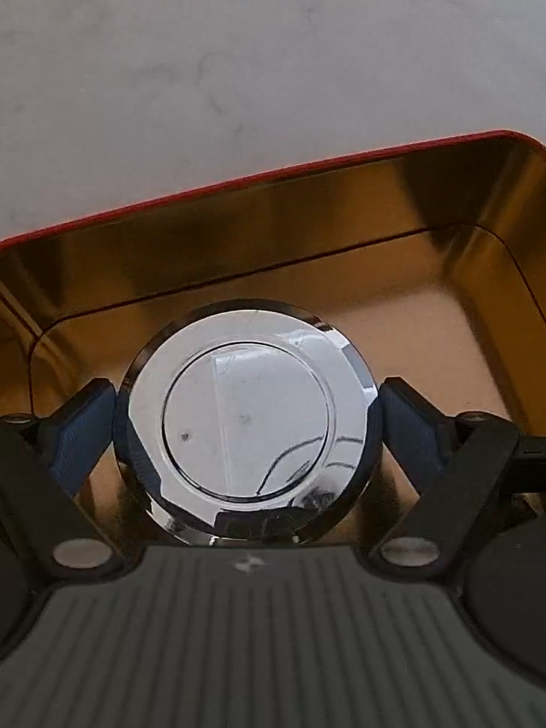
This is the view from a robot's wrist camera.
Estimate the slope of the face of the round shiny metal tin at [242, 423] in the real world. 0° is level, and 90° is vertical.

7°

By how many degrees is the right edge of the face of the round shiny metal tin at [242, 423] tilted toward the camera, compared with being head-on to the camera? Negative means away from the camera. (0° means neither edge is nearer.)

8

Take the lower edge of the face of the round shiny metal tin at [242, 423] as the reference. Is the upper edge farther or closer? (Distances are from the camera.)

farther

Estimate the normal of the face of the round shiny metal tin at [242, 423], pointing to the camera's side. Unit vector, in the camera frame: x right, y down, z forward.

[-0.08, -0.42, -0.90]

